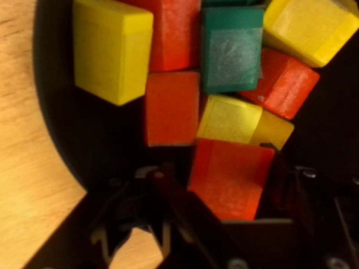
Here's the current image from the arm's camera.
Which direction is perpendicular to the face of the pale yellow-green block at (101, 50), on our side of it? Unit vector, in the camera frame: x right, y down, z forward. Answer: [-0.44, 0.34, -0.83]
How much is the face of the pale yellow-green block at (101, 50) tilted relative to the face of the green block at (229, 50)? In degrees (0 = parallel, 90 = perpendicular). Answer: 36°
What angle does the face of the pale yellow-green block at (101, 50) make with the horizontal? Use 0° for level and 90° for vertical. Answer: 41°
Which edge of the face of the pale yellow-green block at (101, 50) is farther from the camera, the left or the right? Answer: left
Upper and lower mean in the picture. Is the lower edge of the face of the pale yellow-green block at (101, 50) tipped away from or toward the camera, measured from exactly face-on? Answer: away
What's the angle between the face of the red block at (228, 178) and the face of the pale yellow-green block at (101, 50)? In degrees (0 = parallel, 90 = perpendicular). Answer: 31°
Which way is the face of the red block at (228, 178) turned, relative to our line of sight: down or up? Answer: down
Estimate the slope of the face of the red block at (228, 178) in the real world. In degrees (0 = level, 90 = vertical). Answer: 16°
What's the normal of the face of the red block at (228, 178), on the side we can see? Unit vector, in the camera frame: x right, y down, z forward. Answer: [0.05, 0.18, -0.98]
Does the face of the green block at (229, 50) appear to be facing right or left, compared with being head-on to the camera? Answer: right
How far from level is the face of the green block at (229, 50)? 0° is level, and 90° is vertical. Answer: 5°
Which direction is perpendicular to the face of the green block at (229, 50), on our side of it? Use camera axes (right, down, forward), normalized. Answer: [0.17, 0.36, -0.92]
